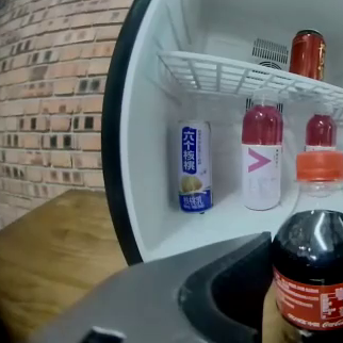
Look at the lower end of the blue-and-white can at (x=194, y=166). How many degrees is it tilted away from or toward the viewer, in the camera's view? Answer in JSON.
{"direction": "away", "degrees": 12}
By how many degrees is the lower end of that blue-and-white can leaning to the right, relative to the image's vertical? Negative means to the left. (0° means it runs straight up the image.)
3
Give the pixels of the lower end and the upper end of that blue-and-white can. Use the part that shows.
(x=199, y=211) and (x=195, y=121)
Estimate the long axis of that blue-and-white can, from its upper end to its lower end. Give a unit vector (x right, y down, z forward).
x=0.07, y=0.97, z=0.22
